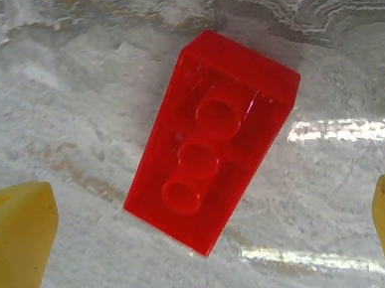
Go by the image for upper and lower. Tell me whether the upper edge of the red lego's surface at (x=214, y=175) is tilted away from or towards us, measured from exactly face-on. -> towards us
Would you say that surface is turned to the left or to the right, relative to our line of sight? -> to the left
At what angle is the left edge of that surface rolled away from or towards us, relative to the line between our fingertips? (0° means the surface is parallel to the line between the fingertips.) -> away from us by 19°
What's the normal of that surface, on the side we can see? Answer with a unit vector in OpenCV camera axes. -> [-0.36, 0.53, -0.77]
